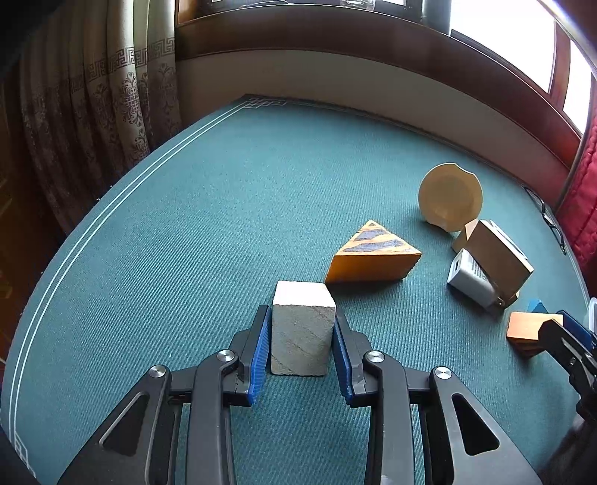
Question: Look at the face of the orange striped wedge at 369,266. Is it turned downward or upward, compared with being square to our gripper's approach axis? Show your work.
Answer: Normal (right, down, forward): [0.07, 0.74, -0.66]
Fingers: [-0.01, -0.22, 0.97]
Result: down

